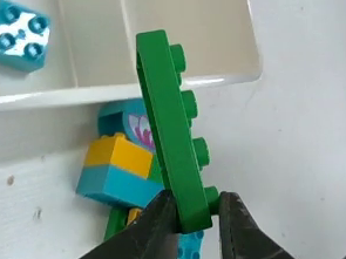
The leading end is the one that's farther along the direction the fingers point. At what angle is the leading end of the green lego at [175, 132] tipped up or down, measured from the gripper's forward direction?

Up by 40 deg

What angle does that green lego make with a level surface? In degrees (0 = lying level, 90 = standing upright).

5 deg

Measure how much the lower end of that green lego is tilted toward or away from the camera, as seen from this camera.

Toward the camera by 3 deg

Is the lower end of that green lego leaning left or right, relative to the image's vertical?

Right

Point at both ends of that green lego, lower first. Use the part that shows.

[199, 230] and [151, 31]

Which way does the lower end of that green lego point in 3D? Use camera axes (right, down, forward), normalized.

[0.23, 0.97, -0.06]

